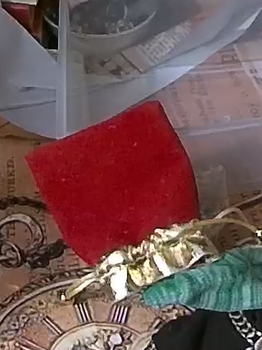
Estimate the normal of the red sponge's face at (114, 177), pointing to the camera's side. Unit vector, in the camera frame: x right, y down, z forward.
x=-0.04, y=0.03, z=-1.00
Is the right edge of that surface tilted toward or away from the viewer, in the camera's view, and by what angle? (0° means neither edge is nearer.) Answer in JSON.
{"direction": "toward", "degrees": 4}
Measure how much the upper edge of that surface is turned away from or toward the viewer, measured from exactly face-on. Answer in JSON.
{"direction": "toward", "degrees": 2}
